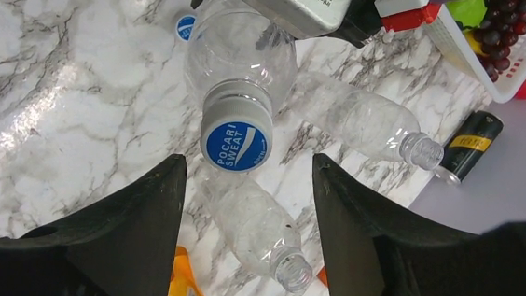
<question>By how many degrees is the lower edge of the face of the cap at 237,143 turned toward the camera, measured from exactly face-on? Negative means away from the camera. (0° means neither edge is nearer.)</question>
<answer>-34</answer>
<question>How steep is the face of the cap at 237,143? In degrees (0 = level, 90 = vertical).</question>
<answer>27 degrees</answer>
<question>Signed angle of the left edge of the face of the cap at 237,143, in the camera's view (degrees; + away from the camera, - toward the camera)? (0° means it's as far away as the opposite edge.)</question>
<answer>0</answer>
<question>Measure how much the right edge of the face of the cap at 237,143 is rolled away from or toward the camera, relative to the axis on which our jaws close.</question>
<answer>3 degrees away</answer>
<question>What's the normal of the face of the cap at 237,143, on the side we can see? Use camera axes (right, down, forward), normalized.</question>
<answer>x=0.06, y=0.57, z=-0.82</answer>
